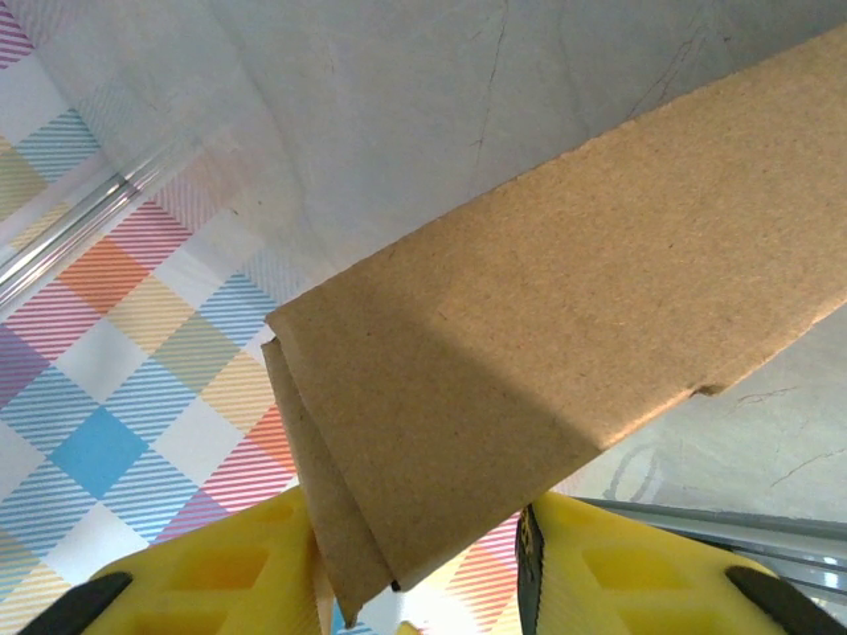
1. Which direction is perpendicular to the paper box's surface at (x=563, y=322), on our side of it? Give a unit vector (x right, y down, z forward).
[-0.08, -0.49, -0.87]
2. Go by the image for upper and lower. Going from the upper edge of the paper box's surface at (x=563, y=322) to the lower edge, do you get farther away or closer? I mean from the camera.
Closer
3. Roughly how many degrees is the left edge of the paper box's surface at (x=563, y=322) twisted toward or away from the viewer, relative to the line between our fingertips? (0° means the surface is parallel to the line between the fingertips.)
Away from the viewer by 4 degrees
